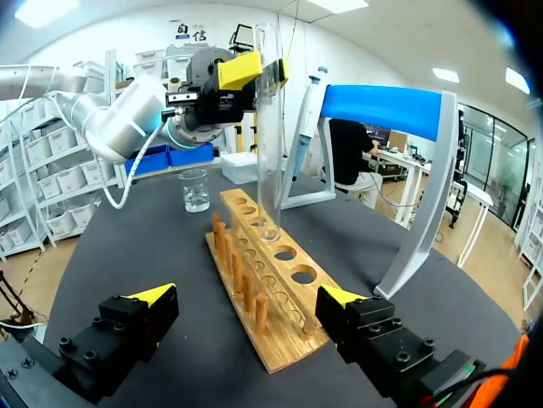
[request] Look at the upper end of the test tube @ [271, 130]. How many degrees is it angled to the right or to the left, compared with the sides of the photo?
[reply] 0°
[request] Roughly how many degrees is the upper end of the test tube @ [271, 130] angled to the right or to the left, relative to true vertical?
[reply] 1° to the right
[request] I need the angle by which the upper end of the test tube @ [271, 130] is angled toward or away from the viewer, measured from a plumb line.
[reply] 1° away from the viewer
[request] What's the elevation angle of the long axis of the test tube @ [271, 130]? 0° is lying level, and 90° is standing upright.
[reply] 89°
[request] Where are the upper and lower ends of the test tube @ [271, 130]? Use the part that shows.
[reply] [268, 23] and [268, 240]
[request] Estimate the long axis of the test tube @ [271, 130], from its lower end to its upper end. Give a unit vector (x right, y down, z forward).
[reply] (0.04, -0.90, -0.43)
